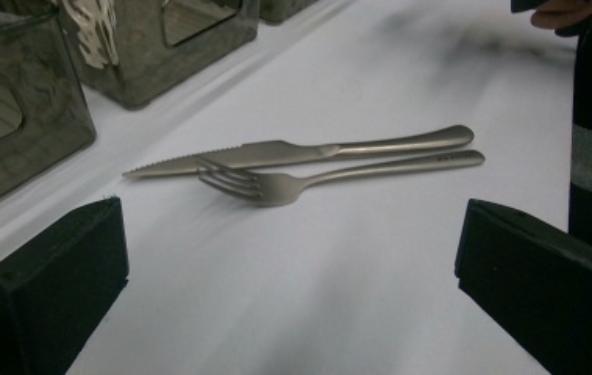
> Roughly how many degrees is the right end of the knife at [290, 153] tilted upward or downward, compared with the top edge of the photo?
5° up
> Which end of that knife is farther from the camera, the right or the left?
right
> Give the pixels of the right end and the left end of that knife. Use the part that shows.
[472, 139] and [123, 167]
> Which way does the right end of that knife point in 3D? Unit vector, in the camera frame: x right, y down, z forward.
[0.95, -0.10, 0.29]
